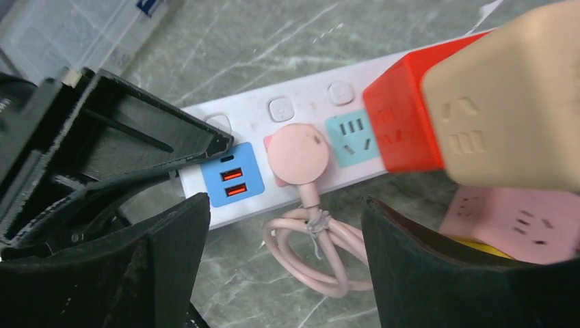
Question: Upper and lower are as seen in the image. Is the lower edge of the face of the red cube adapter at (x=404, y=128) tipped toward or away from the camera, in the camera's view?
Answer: Away from the camera

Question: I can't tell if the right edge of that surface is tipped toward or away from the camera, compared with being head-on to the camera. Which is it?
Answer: Toward the camera

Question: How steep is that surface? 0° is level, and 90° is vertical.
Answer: 71 degrees

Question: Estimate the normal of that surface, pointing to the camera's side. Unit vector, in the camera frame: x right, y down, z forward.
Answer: x=-0.95, y=0.30, z=-0.10

